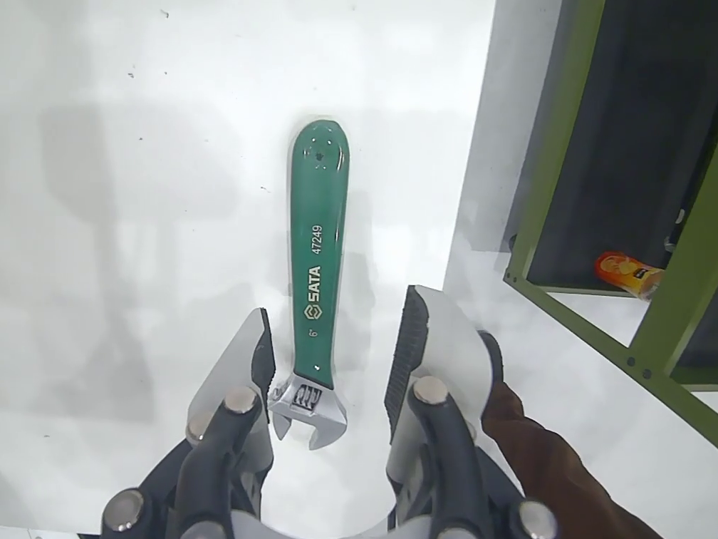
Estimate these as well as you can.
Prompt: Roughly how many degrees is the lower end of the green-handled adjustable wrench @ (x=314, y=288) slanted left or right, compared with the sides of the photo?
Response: left by 3°

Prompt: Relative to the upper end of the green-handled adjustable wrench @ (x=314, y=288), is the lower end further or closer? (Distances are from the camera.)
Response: further

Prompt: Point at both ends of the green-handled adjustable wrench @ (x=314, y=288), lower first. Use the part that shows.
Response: (x=306, y=448) and (x=322, y=119)

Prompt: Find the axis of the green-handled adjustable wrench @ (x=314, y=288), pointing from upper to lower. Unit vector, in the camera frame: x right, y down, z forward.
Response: [-0.10, 0.94, 0.32]

